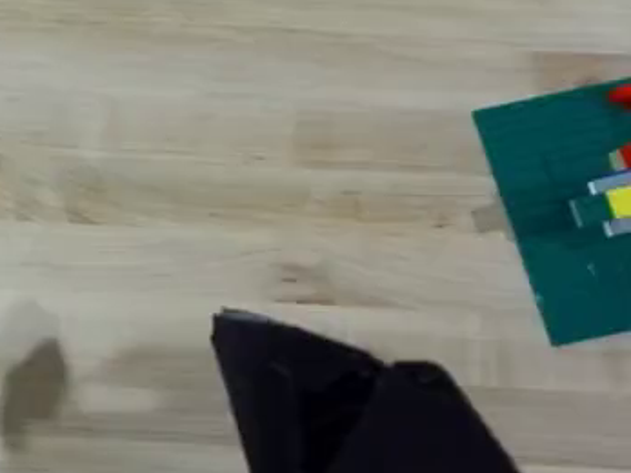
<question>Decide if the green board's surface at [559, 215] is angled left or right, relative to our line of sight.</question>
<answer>right</answer>
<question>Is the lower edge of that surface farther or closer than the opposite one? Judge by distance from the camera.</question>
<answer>closer</answer>
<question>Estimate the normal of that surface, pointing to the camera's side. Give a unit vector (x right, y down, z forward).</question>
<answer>[0.28, -0.24, -0.93]</answer>
